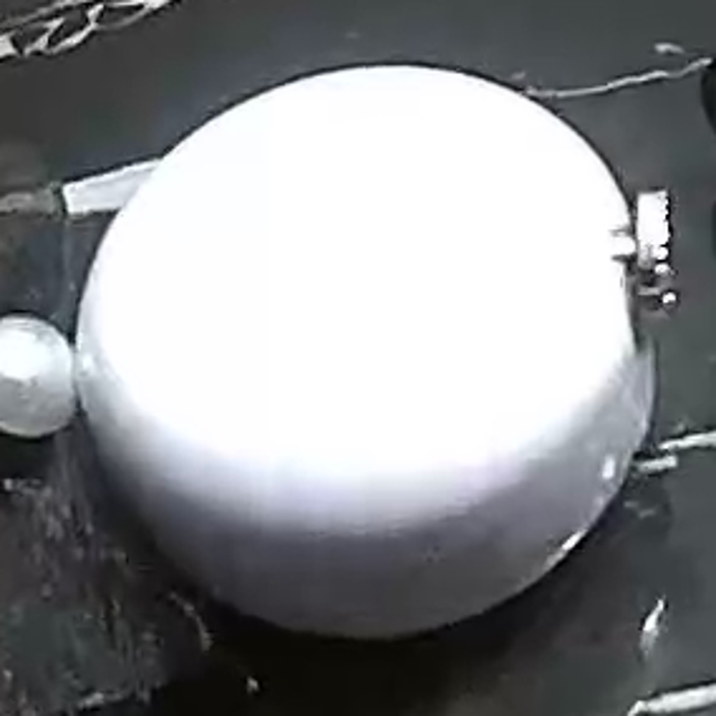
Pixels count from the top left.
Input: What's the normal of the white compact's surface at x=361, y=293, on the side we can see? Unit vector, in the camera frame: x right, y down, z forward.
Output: (-0.18, -0.50, -0.85)
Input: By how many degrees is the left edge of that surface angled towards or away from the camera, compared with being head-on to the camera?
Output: Away from the camera by 12 deg
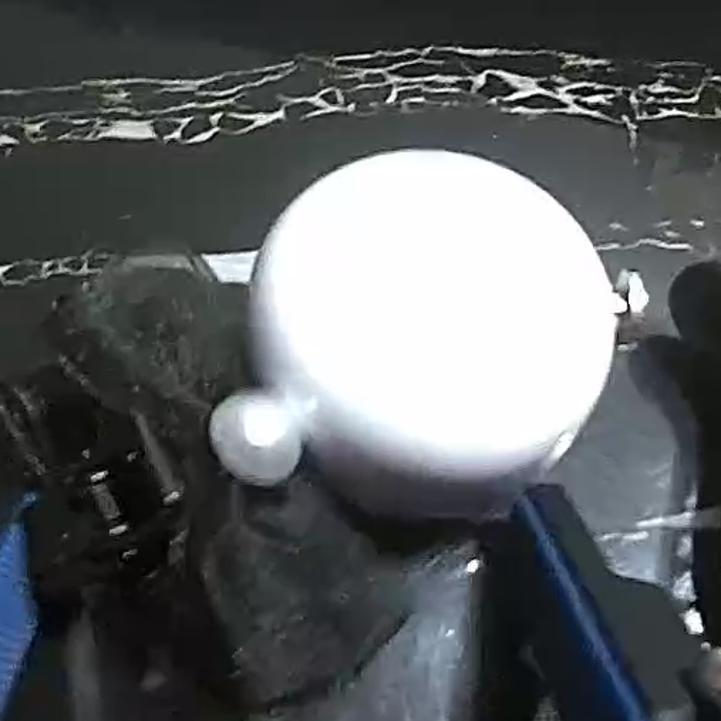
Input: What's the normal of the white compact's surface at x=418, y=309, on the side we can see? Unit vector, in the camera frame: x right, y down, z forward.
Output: (0.08, -0.41, -0.91)
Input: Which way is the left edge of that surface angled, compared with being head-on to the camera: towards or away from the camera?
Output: Towards the camera
